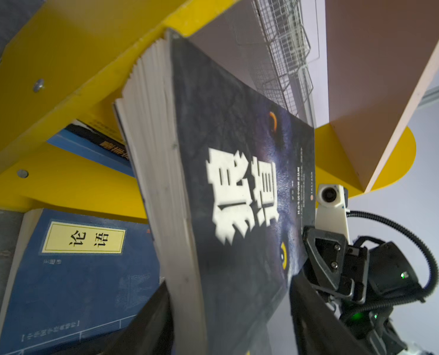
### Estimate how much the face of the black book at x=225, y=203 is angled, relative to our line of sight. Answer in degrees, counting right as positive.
55

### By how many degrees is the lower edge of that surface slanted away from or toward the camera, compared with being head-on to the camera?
1 degree toward

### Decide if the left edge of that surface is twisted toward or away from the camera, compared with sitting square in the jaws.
toward

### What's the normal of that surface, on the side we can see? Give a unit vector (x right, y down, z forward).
[0.80, -0.08, -0.60]

